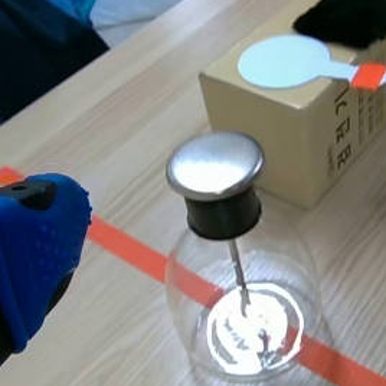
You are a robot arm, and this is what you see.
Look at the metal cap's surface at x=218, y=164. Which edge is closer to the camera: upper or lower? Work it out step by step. Normal (right, down, forward): [-0.21, -0.69, -0.69]
Result: Lower.
